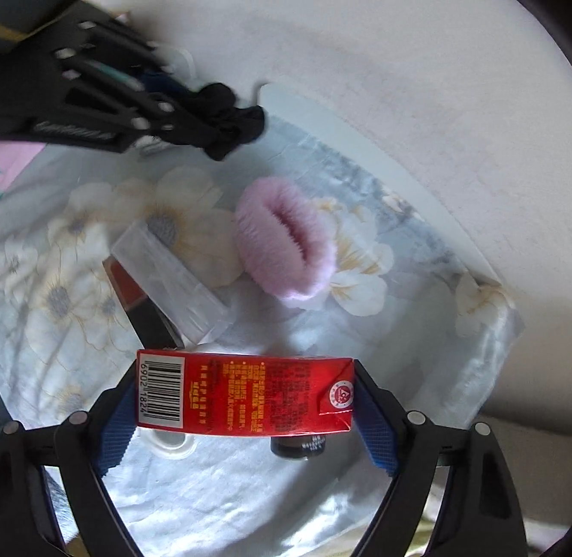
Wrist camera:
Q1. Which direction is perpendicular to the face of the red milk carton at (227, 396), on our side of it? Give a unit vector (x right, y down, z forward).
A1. x=0.15, y=-0.34, z=-0.93

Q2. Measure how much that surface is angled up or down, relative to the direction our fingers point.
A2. 32 degrees up

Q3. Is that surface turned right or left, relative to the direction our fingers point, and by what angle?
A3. 0 degrees

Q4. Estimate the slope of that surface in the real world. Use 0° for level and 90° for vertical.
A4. 5 degrees

